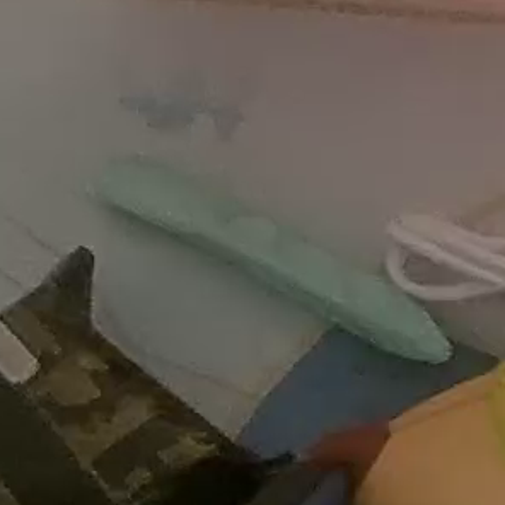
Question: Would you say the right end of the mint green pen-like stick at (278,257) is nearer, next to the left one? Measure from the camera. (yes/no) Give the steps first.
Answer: Ends: right (452,351); left (106,161)
Axis, left to right (right, down, forward): (0.68, 0.37, -0.63)
Result: Yes.

